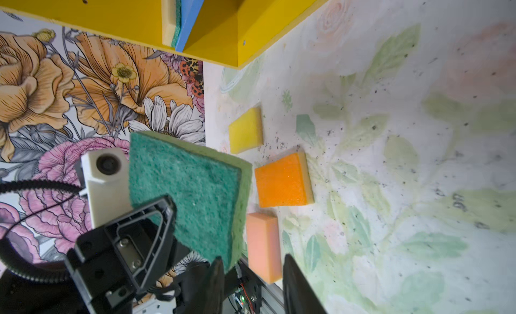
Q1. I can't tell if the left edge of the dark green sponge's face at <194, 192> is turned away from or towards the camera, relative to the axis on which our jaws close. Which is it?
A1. away

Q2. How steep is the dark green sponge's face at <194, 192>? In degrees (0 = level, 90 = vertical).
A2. 31°

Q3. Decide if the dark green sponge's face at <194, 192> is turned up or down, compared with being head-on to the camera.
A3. down

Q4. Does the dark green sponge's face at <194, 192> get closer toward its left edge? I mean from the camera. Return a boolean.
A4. false

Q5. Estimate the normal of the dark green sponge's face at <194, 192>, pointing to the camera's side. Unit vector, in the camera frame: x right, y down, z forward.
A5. x=-0.44, y=0.09, z=-0.89

